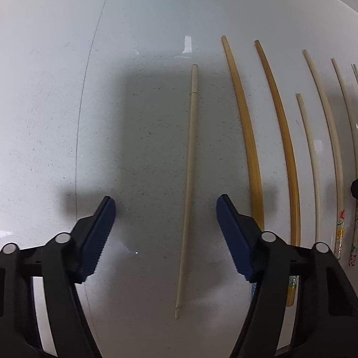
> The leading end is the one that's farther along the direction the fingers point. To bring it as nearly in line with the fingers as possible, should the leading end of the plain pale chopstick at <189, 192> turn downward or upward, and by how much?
turn it 65° down
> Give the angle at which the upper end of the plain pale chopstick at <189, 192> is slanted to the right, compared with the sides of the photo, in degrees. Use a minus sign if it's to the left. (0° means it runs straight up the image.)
4
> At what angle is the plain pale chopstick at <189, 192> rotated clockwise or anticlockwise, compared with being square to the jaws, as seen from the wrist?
5° clockwise
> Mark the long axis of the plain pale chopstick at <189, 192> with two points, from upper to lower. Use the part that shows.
<194, 64> and <175, 318>
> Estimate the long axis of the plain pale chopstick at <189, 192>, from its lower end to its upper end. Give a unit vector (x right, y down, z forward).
x=0.07, y=-1.00, z=0.04
